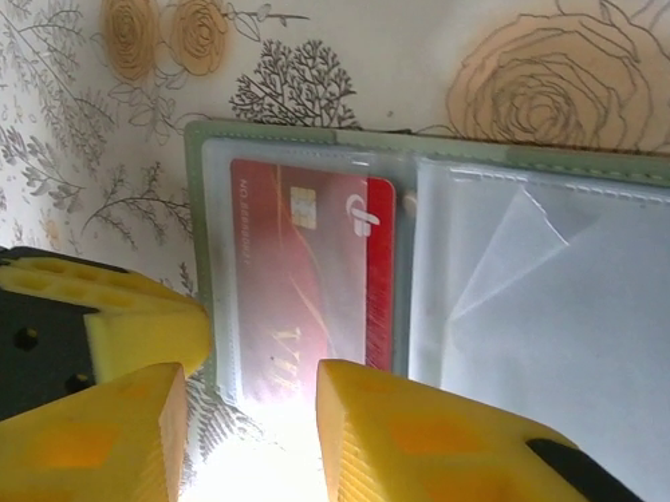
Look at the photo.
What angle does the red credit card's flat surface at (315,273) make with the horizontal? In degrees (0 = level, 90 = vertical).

1°

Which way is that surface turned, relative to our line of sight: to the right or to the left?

Left

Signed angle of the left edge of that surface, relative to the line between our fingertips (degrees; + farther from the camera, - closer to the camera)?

45

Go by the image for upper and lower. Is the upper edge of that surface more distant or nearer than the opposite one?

Nearer

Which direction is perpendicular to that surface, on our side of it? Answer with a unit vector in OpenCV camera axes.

[-0.58, 0.30, -0.75]

